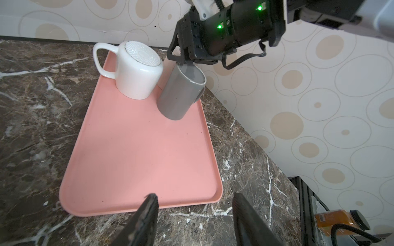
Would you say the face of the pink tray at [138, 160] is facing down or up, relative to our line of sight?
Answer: up
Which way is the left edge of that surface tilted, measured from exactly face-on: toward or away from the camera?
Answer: toward the camera
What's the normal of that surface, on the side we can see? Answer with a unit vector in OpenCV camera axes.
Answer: x=0.53, y=-0.58, z=-0.62
